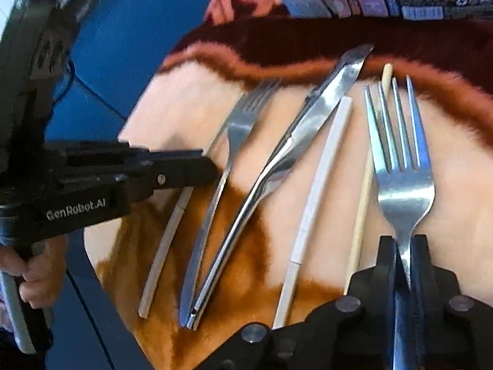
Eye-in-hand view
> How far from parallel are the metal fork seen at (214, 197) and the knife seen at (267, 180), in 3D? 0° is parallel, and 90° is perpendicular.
16°.
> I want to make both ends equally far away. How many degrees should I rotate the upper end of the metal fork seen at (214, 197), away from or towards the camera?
Turn it towards the camera by 3°.
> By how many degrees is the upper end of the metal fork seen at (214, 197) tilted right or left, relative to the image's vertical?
Right by 19°.
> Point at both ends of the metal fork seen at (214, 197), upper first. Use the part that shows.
(267, 73) and (183, 326)
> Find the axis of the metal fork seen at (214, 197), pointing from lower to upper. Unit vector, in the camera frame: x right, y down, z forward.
[0.35, -0.93, 0.12]
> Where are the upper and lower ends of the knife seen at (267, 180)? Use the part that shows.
(369, 43) and (186, 328)
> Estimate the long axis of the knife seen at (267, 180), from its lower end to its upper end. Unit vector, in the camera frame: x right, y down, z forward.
[0.56, -0.83, -0.03]
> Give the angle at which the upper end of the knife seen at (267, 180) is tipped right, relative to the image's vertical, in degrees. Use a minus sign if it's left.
33
